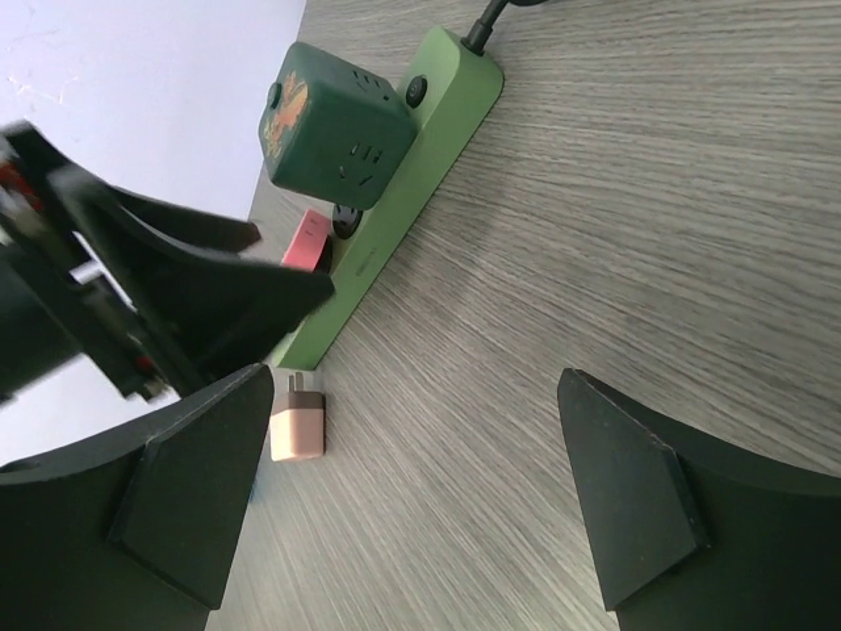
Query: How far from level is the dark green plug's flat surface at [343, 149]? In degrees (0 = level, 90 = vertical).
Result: 85 deg.
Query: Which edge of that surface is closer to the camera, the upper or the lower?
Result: Upper.
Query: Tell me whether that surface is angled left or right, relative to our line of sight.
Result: Right.
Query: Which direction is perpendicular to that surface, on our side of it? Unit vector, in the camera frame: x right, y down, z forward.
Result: [0.38, 0.75, -0.55]
